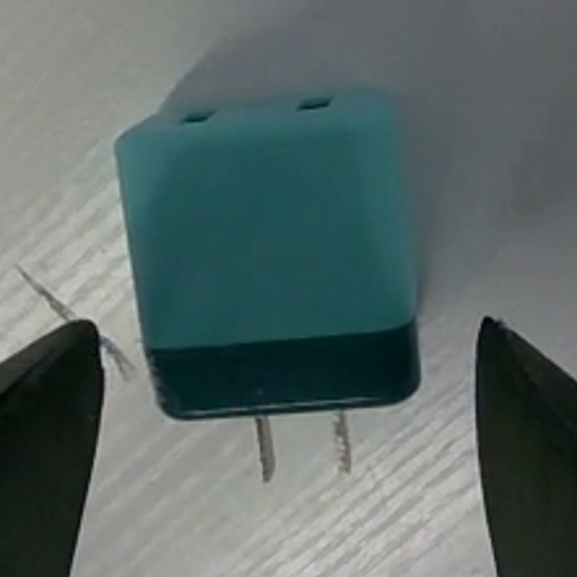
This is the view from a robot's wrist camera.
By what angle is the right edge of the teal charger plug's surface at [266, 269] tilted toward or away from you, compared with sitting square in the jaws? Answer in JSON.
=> {"direction": "toward", "degrees": 3}
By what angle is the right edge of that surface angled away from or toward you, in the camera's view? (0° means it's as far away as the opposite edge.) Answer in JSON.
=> {"direction": "toward", "degrees": 7}
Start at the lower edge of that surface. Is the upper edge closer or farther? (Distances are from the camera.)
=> closer
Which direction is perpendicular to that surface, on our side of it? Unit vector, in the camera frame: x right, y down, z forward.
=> x=-0.10, y=0.31, z=-0.95
